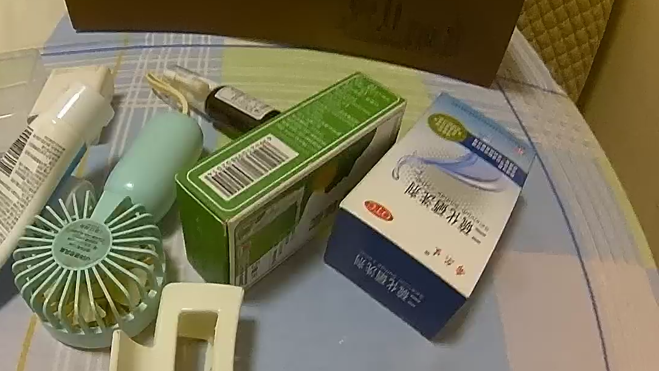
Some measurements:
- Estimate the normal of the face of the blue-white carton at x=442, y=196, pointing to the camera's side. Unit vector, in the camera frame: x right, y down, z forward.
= [0.17, -0.66, -0.73]
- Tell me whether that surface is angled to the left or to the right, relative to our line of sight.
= Right
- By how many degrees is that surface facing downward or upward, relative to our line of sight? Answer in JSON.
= {"direction": "up", "degrees": 44}
